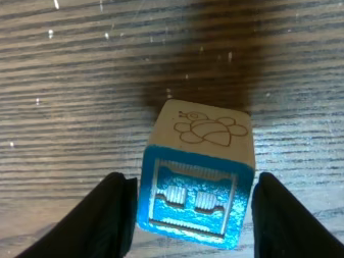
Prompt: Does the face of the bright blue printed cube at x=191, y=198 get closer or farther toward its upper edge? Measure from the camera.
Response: closer

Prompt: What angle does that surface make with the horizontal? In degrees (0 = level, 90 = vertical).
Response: 9°

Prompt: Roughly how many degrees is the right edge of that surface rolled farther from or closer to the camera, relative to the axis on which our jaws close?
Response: 7° closer

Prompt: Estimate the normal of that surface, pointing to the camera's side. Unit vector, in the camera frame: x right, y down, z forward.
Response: x=-0.16, y=0.32, z=-0.93

